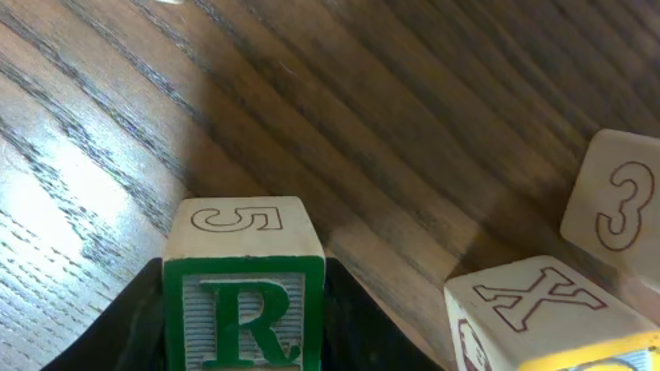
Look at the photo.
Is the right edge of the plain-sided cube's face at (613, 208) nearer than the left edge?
yes
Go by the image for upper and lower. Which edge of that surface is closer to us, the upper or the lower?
lower
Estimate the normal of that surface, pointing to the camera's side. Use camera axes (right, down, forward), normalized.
(-0.95, -0.15, -0.27)
